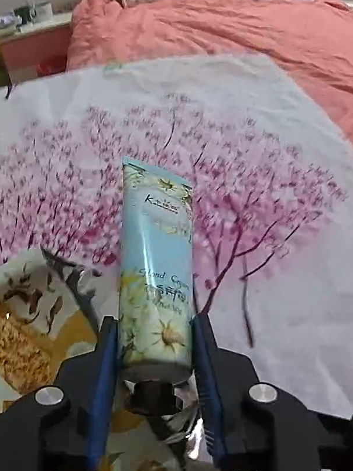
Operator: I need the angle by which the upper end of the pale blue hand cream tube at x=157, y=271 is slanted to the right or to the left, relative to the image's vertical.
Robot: 1° right
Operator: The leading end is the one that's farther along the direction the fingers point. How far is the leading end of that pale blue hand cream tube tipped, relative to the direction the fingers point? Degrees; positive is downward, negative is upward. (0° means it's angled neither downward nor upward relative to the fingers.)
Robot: -36
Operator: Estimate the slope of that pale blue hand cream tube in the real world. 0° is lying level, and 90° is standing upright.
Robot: 3°
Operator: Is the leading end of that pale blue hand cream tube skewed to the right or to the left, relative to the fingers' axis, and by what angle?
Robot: 1° right
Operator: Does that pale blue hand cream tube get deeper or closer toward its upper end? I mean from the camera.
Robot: Deeper
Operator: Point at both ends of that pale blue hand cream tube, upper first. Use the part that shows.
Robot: x=160, y=157 and x=155, y=384
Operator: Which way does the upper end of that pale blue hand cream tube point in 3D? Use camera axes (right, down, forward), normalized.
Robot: x=-0.01, y=-0.77, z=0.64
